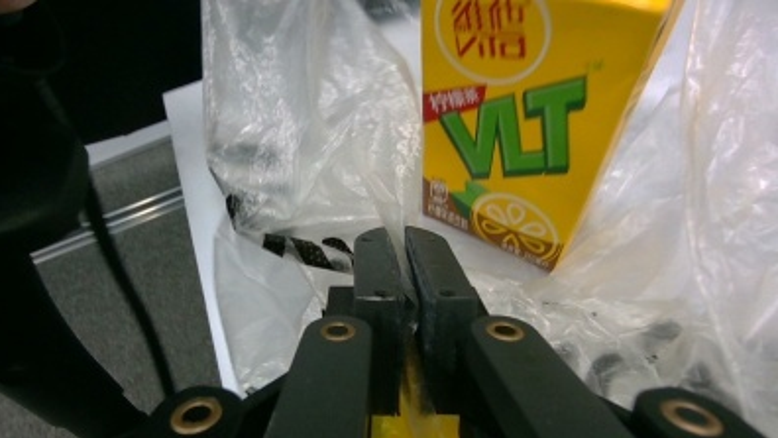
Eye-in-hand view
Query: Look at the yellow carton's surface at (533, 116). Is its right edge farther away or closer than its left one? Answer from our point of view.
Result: closer
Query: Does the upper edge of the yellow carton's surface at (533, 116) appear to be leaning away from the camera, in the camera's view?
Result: no
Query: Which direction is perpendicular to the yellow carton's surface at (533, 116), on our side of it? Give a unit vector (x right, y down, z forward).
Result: [-0.55, 0.65, -0.53]
